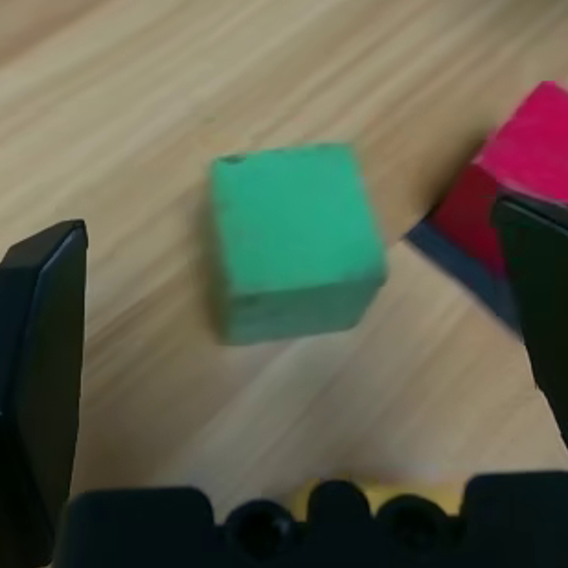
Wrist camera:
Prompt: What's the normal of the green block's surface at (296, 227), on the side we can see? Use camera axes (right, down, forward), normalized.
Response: [0.12, -0.37, -0.92]

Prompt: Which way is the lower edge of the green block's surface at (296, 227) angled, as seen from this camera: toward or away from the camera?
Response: toward

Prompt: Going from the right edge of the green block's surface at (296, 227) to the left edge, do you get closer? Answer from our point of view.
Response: yep

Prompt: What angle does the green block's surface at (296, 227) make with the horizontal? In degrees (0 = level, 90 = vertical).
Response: 1 degree

